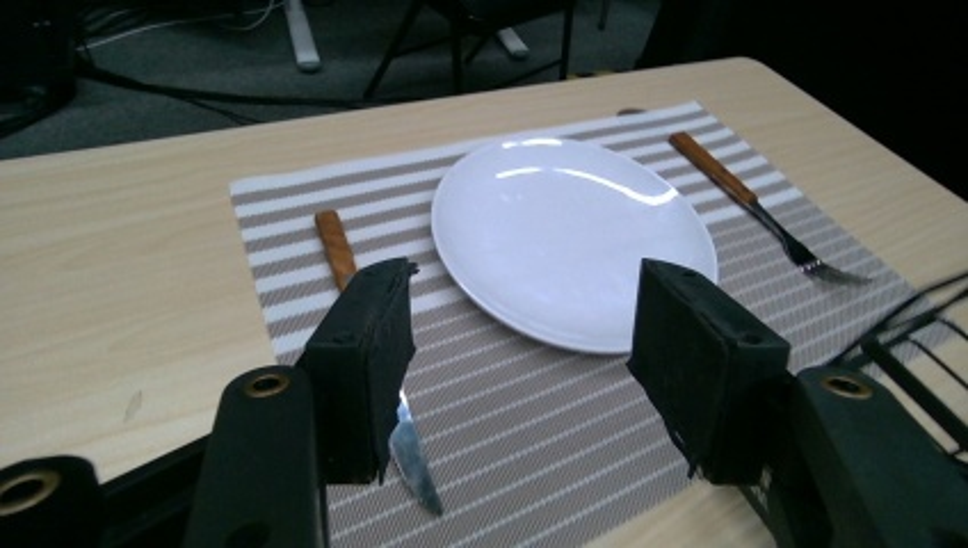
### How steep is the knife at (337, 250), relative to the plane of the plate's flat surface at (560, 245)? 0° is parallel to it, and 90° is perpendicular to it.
1°

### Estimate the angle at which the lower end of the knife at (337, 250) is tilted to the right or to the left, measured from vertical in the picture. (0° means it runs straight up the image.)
right by 18°

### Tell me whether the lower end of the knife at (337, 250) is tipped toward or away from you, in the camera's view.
toward

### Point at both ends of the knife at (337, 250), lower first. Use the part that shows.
(349, 288) and (324, 210)

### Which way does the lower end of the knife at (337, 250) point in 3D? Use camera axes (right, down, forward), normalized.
[0.39, 0.75, -0.54]

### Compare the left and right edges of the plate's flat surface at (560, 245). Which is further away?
right

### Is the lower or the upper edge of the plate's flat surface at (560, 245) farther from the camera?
upper

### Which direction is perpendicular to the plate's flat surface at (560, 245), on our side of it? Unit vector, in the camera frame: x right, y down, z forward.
[0.14, -0.62, -0.78]

